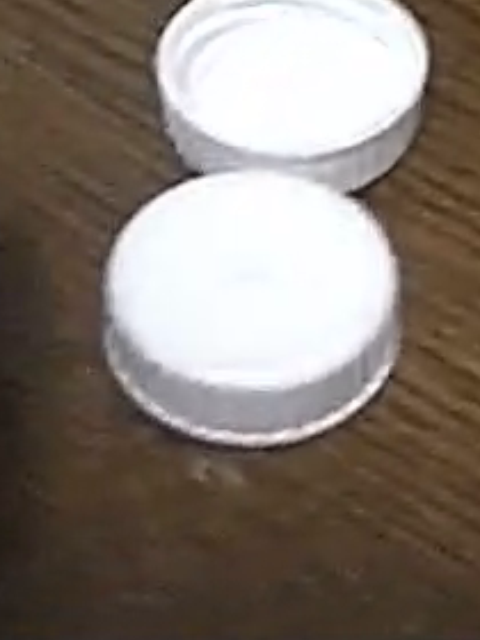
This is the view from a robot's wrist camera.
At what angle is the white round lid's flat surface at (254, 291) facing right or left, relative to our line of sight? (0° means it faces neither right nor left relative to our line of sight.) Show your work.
Normal (right, down, forward): (-0.01, -0.37, -0.93)
Result: 0°

